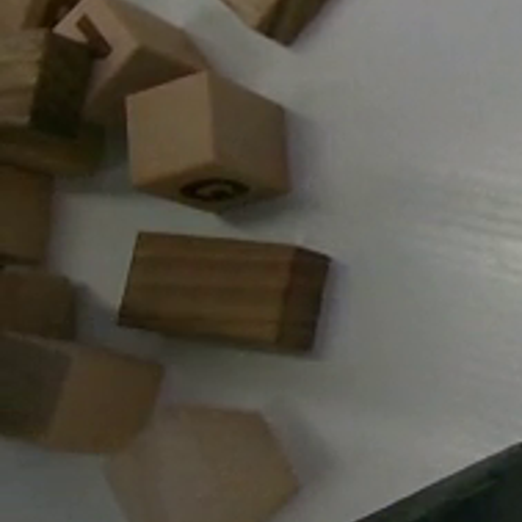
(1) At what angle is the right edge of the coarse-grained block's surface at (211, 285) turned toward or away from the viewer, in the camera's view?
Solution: Toward by 46°
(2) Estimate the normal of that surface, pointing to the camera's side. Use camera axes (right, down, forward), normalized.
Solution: (-0.68, -0.20, -0.70)
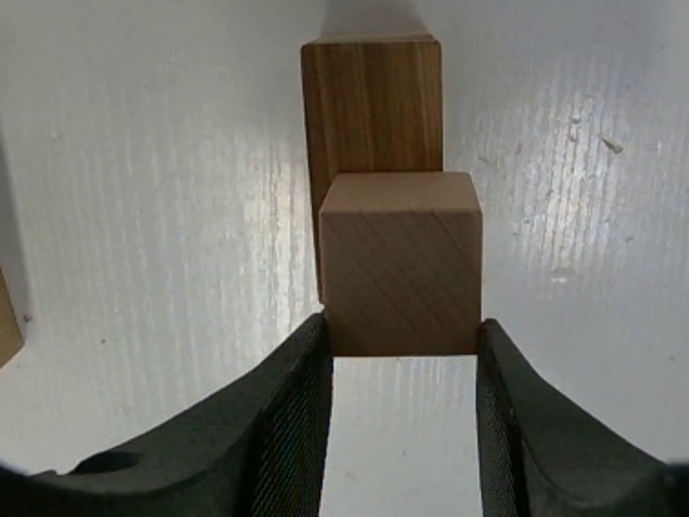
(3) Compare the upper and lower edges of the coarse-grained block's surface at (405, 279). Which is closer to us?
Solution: Upper
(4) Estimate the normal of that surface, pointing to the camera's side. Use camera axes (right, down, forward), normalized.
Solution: (-0.05, 0.29, -0.95)
